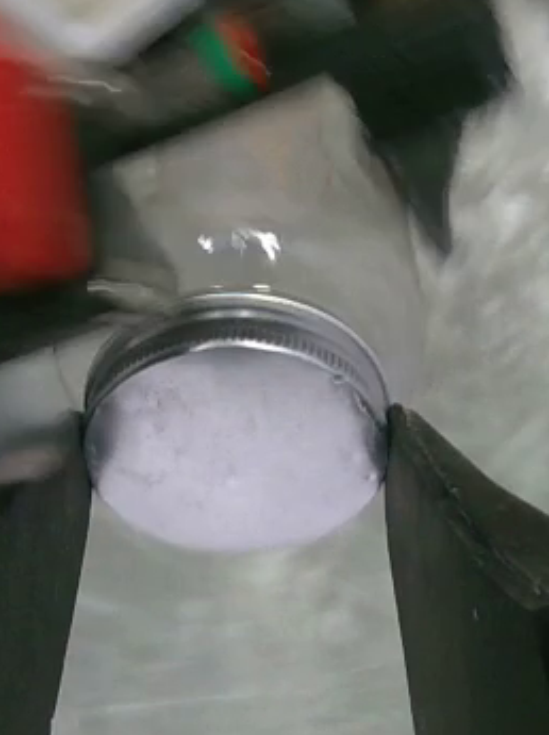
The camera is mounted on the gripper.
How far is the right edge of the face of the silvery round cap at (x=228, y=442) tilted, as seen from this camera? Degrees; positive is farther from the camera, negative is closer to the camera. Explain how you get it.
Normal (right, down, forward): x=0.05, y=0.57, z=-0.82
Result: 0

